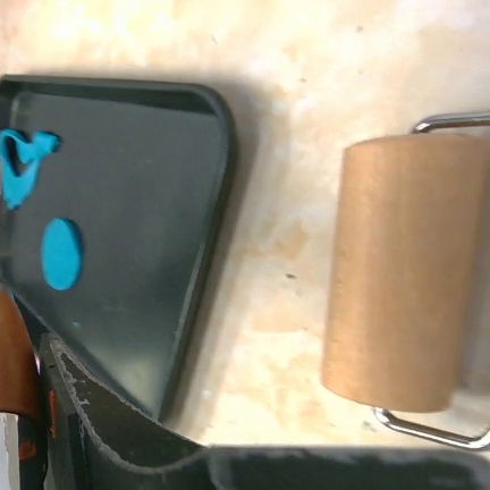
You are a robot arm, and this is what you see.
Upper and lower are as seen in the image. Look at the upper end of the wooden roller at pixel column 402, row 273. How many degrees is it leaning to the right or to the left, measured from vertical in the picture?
right by 3 degrees

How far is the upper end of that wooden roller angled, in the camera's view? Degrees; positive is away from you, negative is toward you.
-6

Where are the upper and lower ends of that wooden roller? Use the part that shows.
column 409, row 134 and column 395, row 410

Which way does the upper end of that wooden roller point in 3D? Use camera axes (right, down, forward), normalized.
(0.00, -1.00, -0.05)

